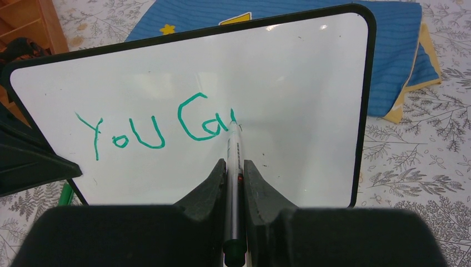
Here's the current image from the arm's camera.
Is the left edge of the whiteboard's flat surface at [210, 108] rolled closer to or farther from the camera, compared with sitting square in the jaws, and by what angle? Farther from the camera by 3 deg
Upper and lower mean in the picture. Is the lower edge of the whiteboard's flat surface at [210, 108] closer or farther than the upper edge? Farther
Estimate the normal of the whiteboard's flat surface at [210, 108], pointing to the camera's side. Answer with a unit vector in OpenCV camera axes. (-0.06, 0.52, -0.85)
